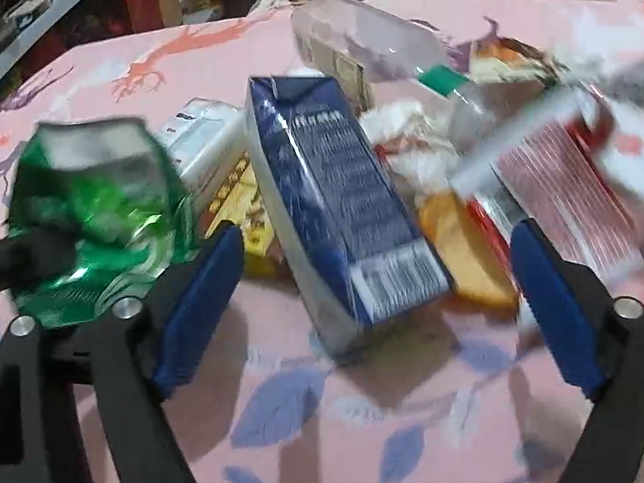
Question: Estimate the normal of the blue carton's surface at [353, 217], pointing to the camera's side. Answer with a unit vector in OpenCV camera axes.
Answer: (0.29, -0.34, -0.89)

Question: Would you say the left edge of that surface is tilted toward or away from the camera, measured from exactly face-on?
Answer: Toward.

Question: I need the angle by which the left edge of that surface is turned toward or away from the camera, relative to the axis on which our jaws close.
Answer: 23° toward.

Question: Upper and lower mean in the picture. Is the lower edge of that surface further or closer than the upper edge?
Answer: Closer.

